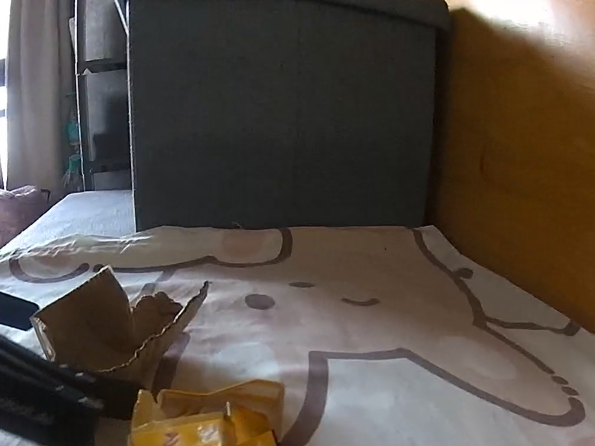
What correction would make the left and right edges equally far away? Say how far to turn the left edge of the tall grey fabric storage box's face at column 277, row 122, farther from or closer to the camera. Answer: turn it farther from the camera by 14 degrees
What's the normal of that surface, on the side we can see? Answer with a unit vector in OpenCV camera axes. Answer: [0.28, 0.21, -0.94]
